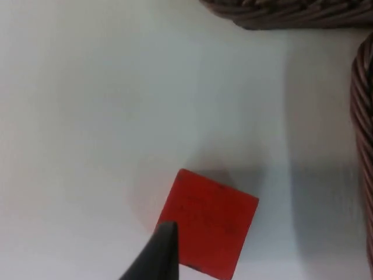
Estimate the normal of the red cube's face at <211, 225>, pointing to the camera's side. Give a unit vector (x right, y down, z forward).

x=0.00, y=-0.17, z=-0.99

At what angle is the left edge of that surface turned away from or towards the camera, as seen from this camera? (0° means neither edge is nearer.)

4 deg towards the camera.

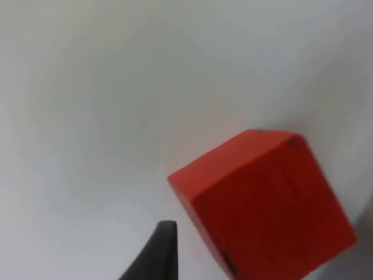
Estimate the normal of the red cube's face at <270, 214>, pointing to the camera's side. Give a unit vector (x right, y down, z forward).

x=0.22, y=0.02, z=-0.98

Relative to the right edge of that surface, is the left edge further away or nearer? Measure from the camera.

Nearer.

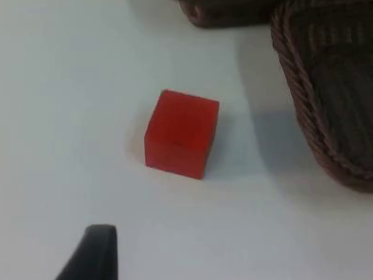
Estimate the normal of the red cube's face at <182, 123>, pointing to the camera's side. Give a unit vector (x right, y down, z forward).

x=0.01, y=-0.52, z=-0.85

